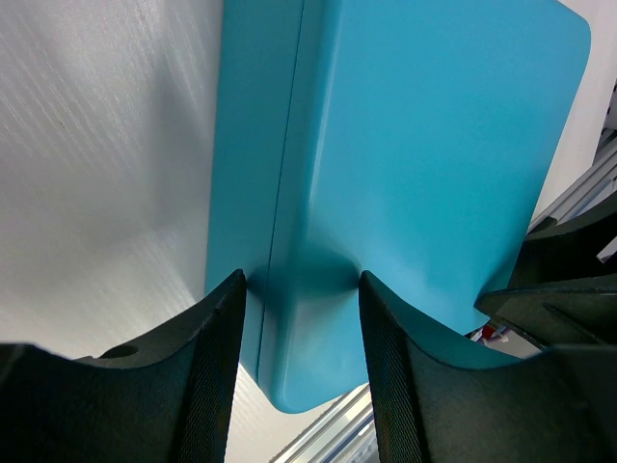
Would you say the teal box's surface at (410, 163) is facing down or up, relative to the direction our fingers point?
up
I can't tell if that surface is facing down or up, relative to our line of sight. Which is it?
down
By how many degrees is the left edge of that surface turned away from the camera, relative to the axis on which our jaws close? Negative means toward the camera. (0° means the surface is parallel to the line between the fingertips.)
-34
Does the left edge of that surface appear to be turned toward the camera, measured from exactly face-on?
yes
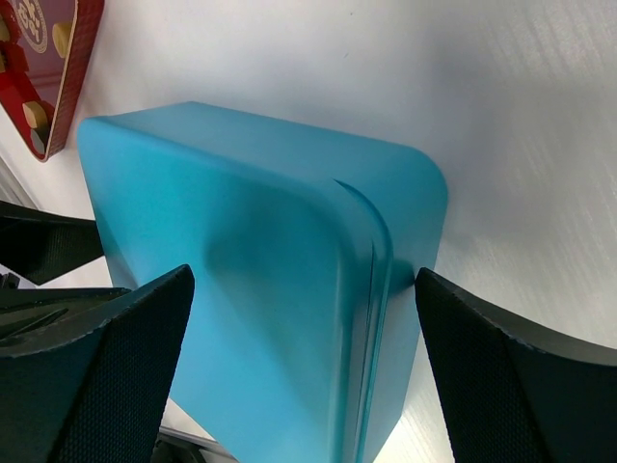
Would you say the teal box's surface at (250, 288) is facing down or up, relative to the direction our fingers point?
up
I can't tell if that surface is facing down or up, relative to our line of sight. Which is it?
down
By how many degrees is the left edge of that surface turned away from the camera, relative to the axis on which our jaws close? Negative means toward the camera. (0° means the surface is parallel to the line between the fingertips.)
39
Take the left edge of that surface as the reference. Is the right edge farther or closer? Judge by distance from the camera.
closer
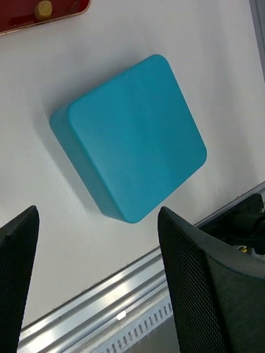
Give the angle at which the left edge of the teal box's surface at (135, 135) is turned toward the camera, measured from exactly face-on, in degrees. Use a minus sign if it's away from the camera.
34
